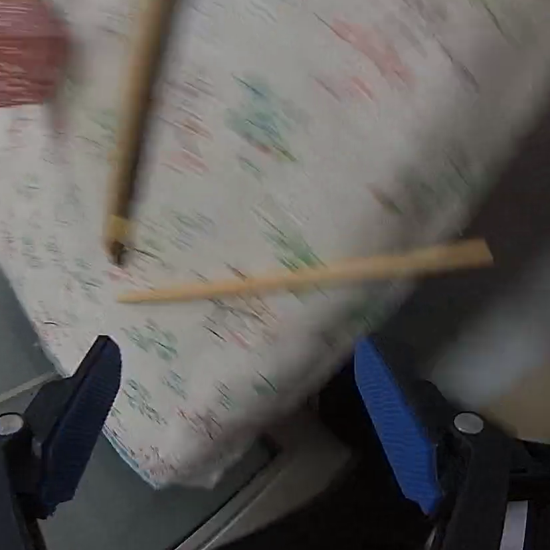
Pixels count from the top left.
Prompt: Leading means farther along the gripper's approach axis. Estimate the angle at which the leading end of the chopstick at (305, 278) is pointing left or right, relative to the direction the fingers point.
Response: Left by 51°

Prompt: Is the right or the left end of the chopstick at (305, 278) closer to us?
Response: The right end

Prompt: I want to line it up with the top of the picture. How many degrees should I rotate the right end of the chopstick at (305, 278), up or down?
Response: Turn it down by 8°

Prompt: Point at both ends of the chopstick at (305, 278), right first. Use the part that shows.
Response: (491, 250) and (117, 299)

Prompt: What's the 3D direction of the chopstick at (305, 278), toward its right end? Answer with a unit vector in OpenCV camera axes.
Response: [0.79, -0.11, -0.60]

